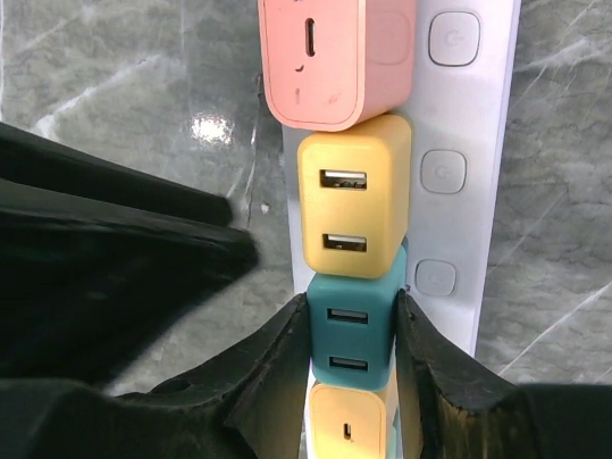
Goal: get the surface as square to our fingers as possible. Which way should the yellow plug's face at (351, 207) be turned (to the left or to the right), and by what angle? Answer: Turn it to the right by 12°
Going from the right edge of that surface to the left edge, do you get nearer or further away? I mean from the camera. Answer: Further away
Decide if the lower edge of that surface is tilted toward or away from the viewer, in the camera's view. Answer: Away from the viewer
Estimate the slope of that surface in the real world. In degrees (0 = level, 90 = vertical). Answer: 3°
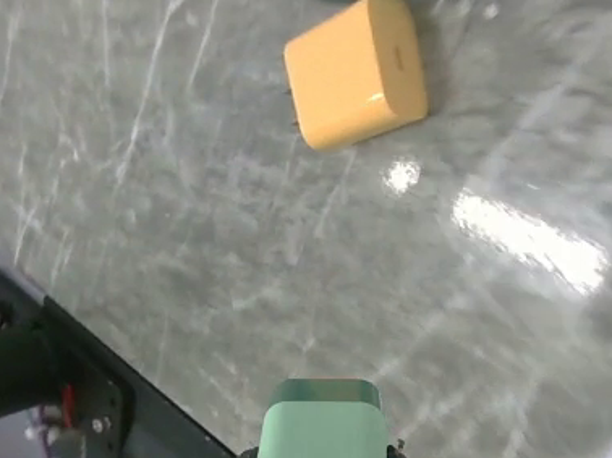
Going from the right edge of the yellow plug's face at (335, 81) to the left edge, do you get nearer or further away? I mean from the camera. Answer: Further away
